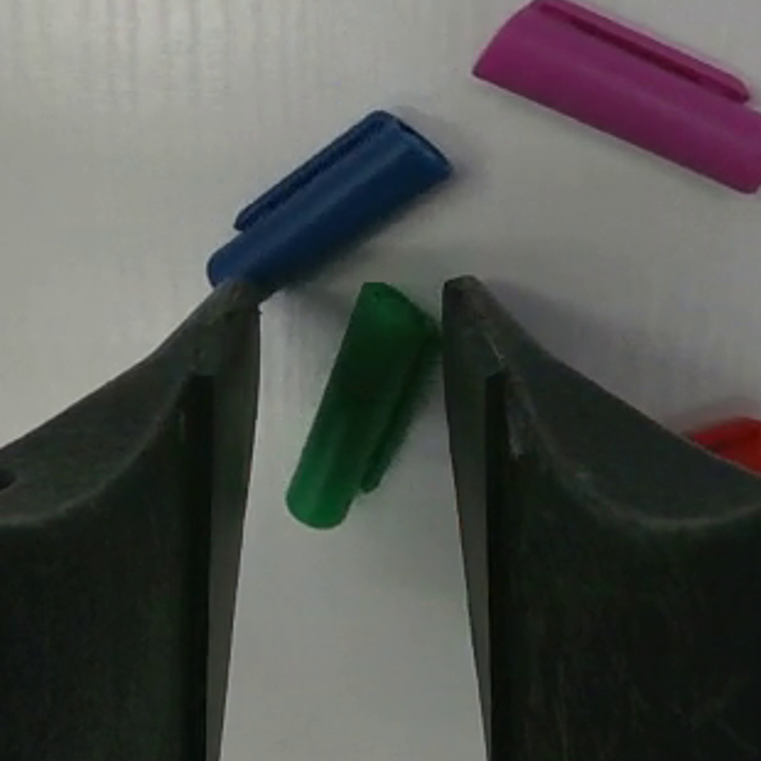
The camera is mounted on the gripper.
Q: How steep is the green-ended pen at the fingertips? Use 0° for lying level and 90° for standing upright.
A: 4°.
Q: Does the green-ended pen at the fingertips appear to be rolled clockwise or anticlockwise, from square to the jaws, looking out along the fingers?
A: Clockwise.
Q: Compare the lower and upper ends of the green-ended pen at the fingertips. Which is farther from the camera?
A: The lower end.
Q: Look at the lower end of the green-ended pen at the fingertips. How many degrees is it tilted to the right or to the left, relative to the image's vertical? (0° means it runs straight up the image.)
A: To the left by 24°.
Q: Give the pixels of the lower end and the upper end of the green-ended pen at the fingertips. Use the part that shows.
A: [311, 526] and [413, 297]
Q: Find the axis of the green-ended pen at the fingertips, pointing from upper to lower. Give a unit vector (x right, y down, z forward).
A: [-0.38, 0.84, 0.38]
